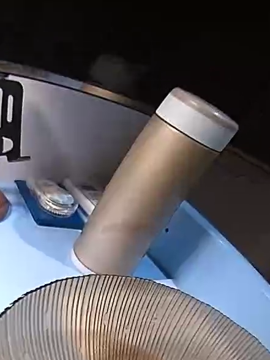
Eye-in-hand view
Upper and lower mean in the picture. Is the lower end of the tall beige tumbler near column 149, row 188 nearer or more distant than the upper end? more distant
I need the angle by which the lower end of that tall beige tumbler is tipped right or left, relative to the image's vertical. left by 35 deg
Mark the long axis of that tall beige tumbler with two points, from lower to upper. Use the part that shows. column 91, row 277 and column 213, row 106
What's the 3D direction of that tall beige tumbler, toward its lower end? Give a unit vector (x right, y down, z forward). [-0.51, 0.81, 0.30]
